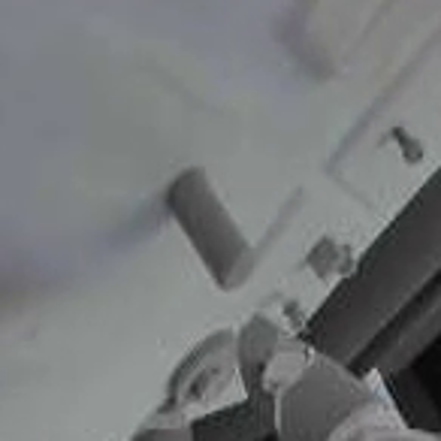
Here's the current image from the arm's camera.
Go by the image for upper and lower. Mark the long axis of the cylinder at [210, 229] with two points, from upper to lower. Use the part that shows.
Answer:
[177, 178] and [241, 280]
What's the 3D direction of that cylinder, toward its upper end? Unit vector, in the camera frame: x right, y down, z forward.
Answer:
x=-0.50, y=-0.63, z=0.60
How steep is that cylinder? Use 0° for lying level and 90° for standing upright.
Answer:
85 degrees.
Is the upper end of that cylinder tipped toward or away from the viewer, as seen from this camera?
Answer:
Away from the viewer.
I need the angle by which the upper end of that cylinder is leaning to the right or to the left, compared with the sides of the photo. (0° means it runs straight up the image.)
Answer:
To the left by 32 degrees.
